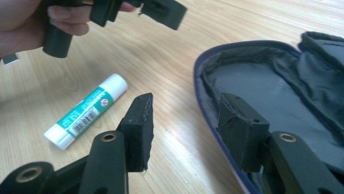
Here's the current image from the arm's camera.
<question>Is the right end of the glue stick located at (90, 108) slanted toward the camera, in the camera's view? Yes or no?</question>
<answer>no</answer>
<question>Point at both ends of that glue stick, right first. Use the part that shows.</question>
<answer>(122, 78) and (53, 143)</answer>
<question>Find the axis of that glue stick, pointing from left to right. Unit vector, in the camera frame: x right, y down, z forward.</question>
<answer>(0.52, -0.69, 0.50)</answer>
